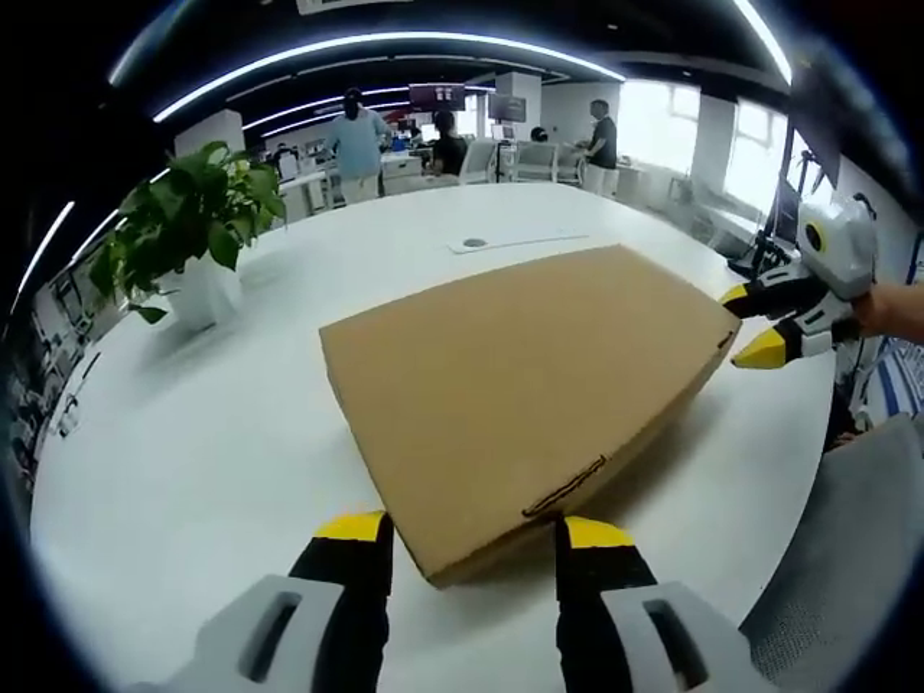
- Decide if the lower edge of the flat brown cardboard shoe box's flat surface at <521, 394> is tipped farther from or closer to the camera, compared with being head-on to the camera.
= closer to the camera
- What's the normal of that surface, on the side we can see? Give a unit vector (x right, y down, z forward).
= x=-0.05, y=-0.74, z=-0.67
